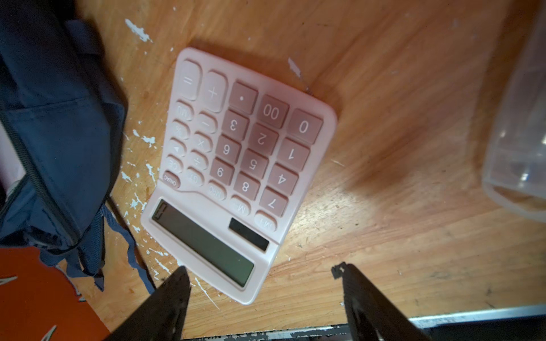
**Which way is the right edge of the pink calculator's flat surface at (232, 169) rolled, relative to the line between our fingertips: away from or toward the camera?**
Toward the camera.

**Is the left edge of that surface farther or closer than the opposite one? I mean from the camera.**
Farther.

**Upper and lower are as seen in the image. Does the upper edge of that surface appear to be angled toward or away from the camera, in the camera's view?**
Toward the camera.

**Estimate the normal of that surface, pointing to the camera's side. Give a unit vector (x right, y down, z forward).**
[-0.31, 0.22, -0.92]

